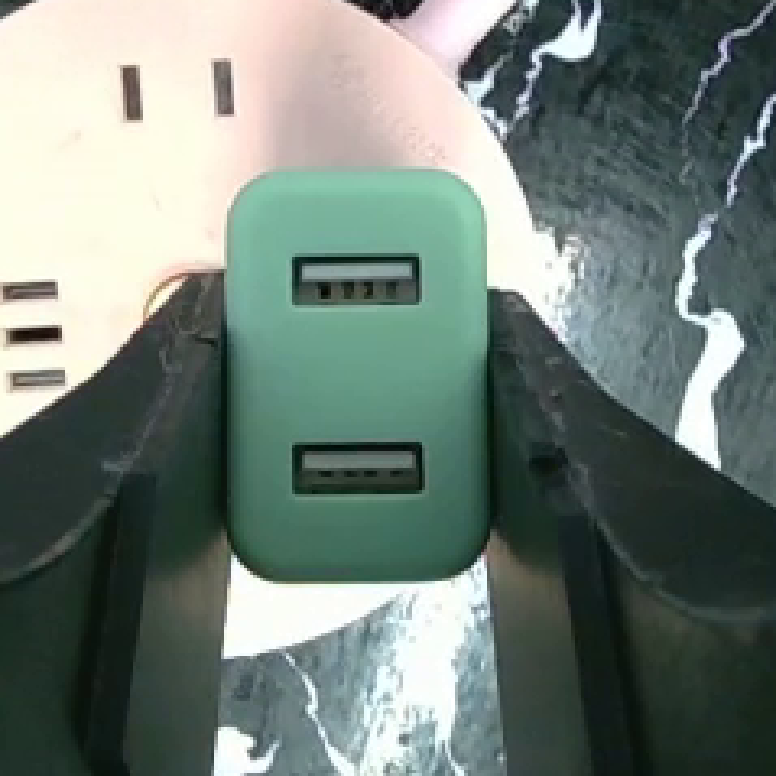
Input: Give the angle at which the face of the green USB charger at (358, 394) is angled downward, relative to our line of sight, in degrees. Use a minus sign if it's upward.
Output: 7
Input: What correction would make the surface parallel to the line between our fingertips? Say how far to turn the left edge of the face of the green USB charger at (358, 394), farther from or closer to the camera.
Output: turn it 3° closer to the camera
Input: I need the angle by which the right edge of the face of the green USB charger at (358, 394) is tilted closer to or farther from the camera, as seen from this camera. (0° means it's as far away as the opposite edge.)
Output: 3° closer to the camera
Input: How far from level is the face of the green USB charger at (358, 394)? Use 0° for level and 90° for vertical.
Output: 11°
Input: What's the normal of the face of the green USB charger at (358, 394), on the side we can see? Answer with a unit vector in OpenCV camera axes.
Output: x=-0.04, y=0.11, z=-0.99
